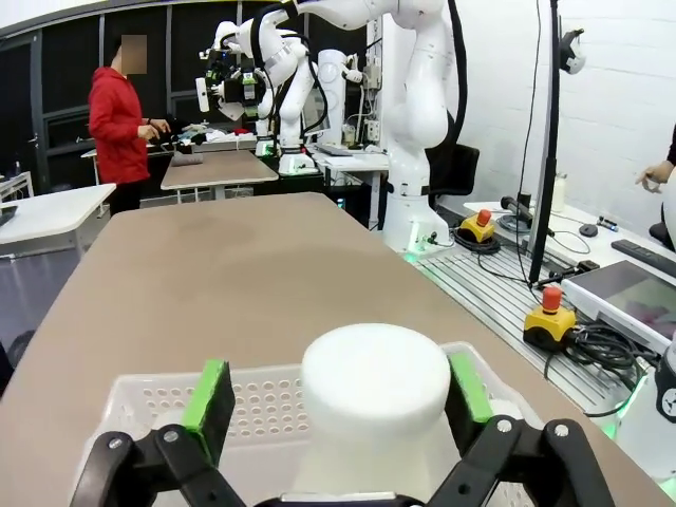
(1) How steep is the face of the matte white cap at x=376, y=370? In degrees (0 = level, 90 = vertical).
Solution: 3°
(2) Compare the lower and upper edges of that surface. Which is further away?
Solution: Upper
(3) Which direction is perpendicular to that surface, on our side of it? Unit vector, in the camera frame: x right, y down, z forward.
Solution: (0.06, -0.91, -0.41)
